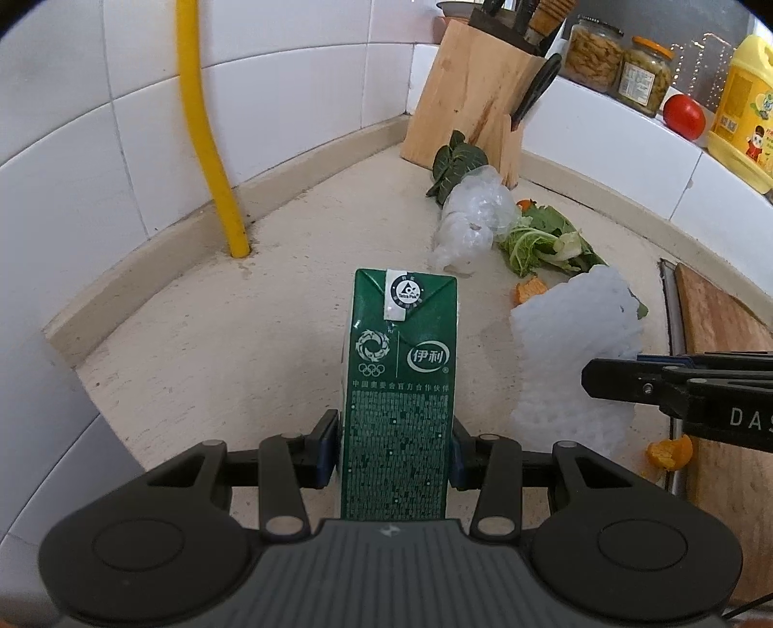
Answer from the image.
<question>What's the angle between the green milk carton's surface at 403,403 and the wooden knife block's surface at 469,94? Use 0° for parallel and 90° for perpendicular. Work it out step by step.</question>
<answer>Normal (right, down, forward): [0.04, -0.16, -0.99]
Other normal: [-0.62, 0.53, -0.57]
Result: 63 degrees</answer>
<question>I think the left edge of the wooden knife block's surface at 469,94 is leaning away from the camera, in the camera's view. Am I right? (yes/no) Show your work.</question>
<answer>Normal (right, down, forward): [-0.62, 0.53, -0.57]
Result: Yes</answer>
